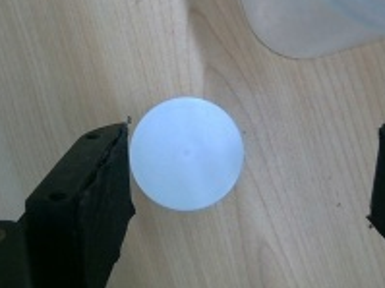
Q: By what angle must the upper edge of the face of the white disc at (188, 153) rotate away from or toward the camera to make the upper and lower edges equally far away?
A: turn it away from the camera by 2°
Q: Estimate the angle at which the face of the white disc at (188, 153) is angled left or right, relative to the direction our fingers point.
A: right by 5°
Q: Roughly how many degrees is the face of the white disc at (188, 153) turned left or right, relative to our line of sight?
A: right by 2°
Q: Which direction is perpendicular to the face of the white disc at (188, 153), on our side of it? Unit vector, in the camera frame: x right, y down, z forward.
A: [0.04, 0.01, -1.00]
